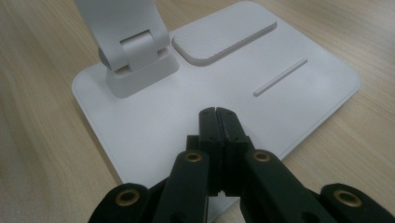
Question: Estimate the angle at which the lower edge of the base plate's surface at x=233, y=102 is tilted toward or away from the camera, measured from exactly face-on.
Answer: toward by 32°

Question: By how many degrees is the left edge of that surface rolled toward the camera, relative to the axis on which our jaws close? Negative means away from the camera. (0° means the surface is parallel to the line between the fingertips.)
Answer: 3

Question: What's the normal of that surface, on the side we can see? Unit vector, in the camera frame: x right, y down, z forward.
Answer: x=0.05, y=-0.48, z=-0.88

